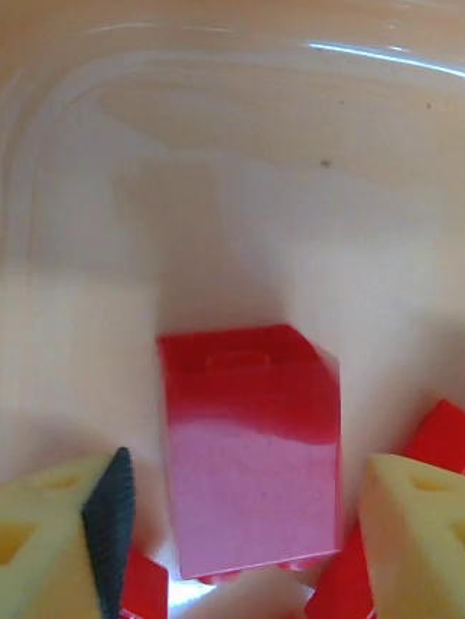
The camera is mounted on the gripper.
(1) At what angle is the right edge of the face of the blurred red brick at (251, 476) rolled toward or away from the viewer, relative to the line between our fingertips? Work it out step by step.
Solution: Normal (right, down, forward): [0.12, 0.29, -0.95]
Line between the fingertips: [1.00, 0.00, -0.02]
Result: 8° away from the viewer
